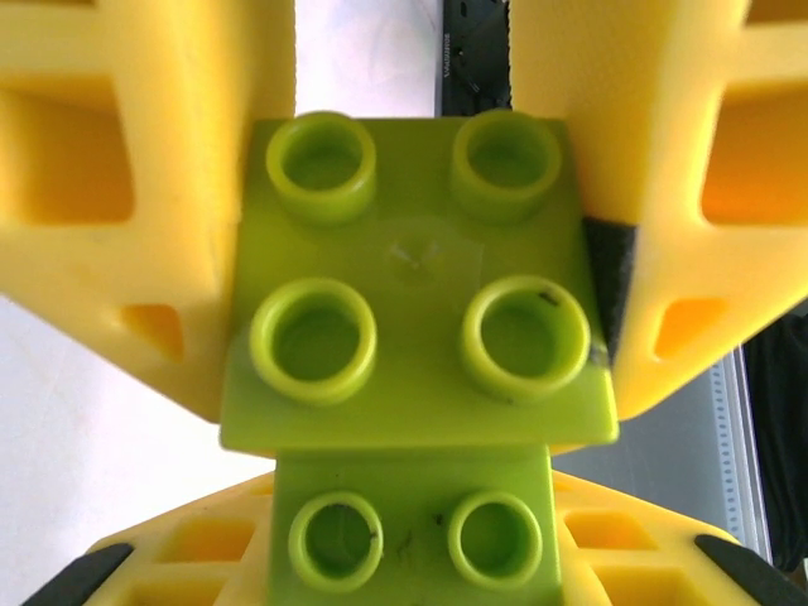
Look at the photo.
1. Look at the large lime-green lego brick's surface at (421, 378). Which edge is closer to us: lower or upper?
lower
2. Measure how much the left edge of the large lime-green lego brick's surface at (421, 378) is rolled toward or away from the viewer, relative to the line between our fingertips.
toward by 1 degree
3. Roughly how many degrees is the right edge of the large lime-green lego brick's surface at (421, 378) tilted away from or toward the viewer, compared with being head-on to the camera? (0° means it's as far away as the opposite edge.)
away by 2 degrees
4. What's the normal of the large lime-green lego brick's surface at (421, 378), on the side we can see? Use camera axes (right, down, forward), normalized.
x=0.00, y=-0.31, z=-0.95
